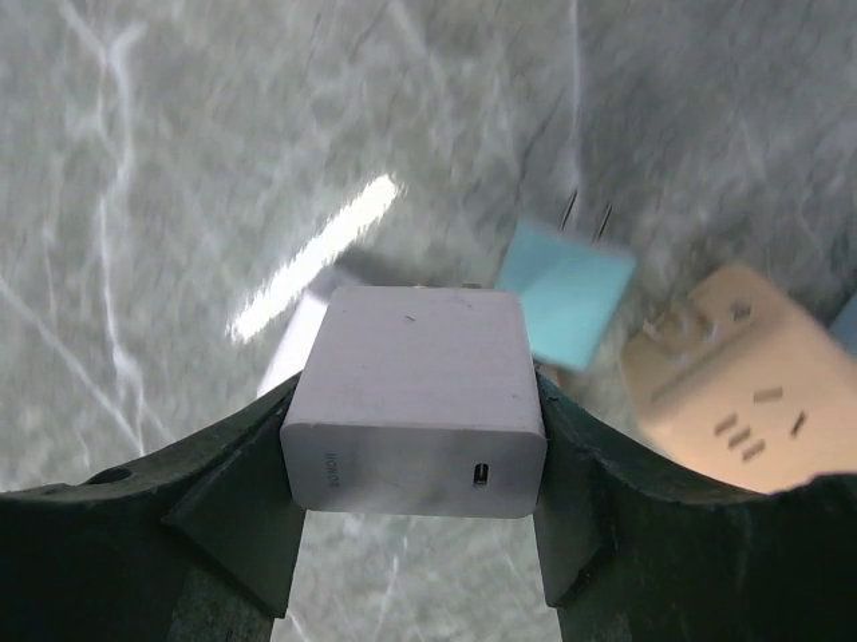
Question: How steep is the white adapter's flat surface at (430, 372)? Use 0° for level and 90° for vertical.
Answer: 82 deg

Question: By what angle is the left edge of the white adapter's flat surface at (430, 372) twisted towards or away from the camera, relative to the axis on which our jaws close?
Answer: 1 deg towards

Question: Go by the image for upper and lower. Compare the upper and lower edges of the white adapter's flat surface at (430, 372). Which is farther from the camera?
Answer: upper

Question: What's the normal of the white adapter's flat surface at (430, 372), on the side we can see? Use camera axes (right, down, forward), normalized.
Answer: [0.01, -0.85, -0.53]

